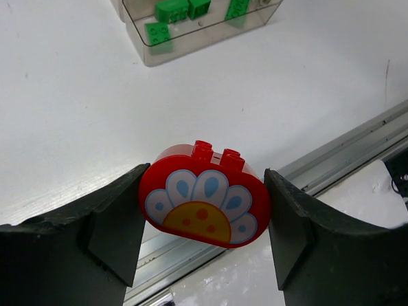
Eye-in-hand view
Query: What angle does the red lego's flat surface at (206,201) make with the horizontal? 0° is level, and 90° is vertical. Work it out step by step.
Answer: Normal (right, down, forward): [-0.07, 0.31, -0.95]
Up: [0.19, -0.13, -0.97]
Result: 30 degrees.
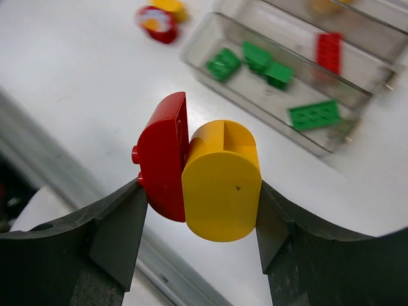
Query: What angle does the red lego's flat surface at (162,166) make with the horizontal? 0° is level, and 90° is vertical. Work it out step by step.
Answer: Normal (right, down, forward): [-0.11, 0.52, -0.85]
Up: [-0.24, -0.10, -0.97]
Result: 38 degrees.
